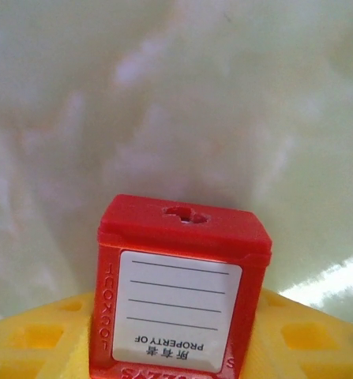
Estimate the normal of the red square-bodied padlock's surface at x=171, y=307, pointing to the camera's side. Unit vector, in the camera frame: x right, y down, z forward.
[0.00, 0.26, -0.97]
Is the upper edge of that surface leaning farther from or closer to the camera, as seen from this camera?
closer
